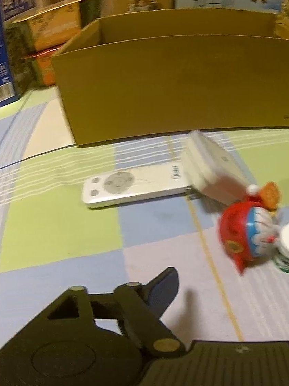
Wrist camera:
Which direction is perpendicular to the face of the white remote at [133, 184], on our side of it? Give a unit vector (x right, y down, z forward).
(-0.17, -0.64, -0.75)
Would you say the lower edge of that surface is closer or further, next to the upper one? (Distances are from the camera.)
closer
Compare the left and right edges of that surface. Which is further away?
left
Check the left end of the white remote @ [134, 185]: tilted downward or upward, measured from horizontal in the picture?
down
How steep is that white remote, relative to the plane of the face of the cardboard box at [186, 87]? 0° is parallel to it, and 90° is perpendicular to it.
4°
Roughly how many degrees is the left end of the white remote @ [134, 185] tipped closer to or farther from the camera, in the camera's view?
farther by 6°
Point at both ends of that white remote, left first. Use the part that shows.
[81, 195] and [188, 176]
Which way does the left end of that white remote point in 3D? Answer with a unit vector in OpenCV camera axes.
(-0.98, 0.17, 0.07)
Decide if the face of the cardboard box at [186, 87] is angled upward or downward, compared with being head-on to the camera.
down
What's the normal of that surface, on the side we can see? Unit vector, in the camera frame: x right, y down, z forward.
(0.01, 0.76, -0.65)
